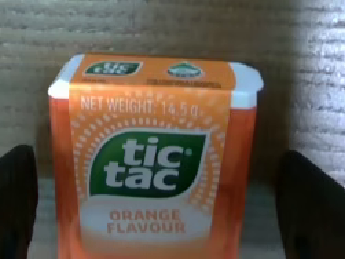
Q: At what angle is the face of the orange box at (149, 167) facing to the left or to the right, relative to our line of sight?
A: left by 4 deg
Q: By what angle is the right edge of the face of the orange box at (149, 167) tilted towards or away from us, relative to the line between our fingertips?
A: 0 deg
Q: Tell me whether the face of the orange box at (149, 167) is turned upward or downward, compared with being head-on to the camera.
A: down
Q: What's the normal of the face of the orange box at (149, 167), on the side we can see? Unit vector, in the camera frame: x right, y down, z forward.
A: [-0.01, 0.48, -0.88]
